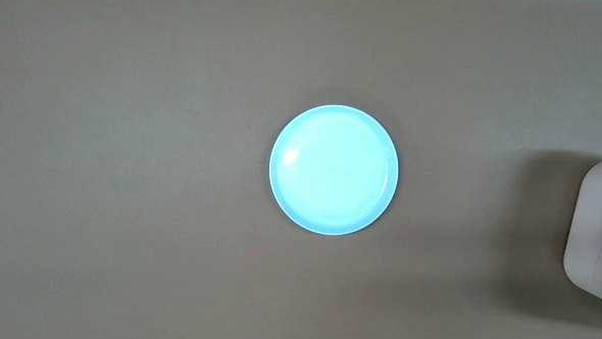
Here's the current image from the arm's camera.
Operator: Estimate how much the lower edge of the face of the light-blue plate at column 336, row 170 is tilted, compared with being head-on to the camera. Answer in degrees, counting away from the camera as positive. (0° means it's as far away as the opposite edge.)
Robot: -1
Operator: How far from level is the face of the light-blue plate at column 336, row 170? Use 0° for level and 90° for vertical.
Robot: 1°
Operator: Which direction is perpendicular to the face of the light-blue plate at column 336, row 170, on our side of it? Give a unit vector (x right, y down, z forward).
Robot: [-0.07, -0.01, -1.00]
